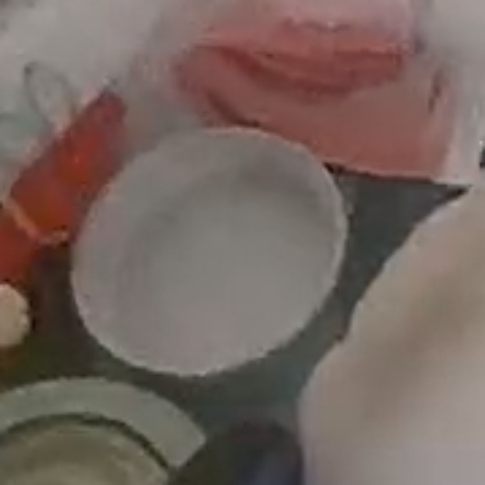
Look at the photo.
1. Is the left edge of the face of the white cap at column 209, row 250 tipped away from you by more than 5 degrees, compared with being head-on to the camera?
Yes
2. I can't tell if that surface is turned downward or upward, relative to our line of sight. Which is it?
Up
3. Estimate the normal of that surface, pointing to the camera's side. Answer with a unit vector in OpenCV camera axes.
x=-0.21, y=-0.52, z=-0.83
